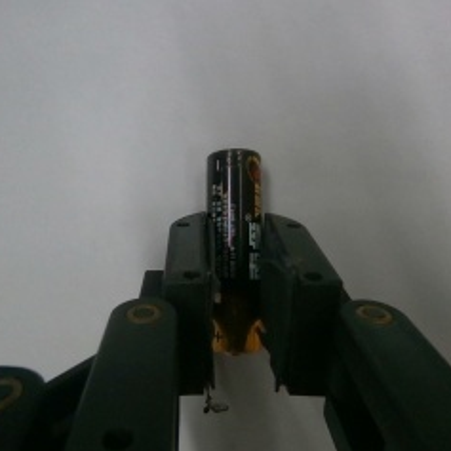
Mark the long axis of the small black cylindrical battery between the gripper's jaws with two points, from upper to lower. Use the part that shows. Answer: (234, 149) and (237, 352)
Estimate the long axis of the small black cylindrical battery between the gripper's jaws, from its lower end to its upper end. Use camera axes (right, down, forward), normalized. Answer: (-0.01, -1.00, 0.03)
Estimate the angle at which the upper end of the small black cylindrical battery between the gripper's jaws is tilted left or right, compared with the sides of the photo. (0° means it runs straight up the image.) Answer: 1 degree left
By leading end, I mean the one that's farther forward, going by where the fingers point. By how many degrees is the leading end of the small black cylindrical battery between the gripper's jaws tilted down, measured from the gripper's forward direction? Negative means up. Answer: -71
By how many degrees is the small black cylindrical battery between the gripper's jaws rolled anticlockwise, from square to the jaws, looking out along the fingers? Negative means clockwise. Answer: 1
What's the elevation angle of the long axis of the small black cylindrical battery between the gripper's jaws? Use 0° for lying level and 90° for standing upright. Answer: 5 degrees
